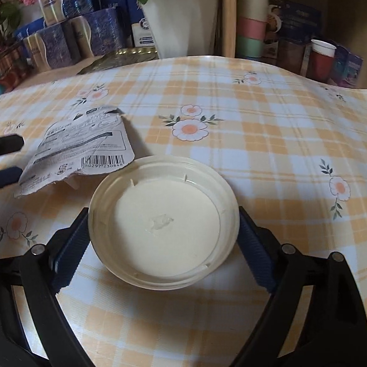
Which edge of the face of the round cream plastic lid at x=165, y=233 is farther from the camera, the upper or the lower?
the upper edge
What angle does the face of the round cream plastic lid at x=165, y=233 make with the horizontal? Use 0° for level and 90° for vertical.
2°
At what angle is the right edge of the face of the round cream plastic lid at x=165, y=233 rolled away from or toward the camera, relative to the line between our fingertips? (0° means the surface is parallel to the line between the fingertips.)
4° toward the camera
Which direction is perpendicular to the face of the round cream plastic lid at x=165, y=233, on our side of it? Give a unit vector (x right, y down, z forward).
x=0.02, y=-0.60, z=-0.80
